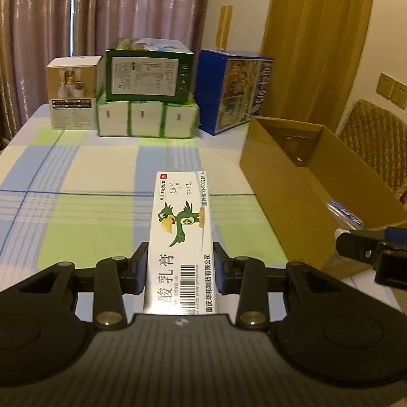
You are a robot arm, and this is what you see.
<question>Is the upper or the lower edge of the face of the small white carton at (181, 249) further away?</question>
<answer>the upper edge</answer>
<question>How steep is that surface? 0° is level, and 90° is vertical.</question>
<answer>11 deg</answer>
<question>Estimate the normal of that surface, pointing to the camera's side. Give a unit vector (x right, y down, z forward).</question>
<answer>x=0.05, y=-0.63, z=-0.78</answer>
